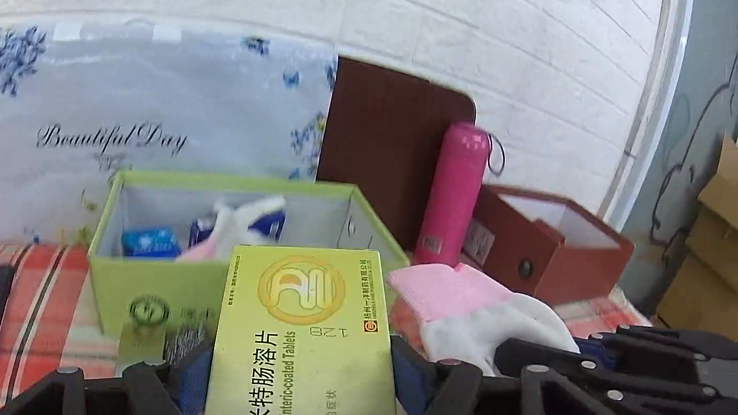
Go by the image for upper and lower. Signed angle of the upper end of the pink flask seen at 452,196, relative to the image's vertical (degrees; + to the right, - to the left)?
16
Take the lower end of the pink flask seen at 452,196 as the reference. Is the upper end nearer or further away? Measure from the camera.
Nearer.
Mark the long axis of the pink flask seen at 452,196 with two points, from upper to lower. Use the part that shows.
471,124 and 430,268
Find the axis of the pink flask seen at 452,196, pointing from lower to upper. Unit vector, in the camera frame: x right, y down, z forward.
(0.21, -0.92, -0.33)
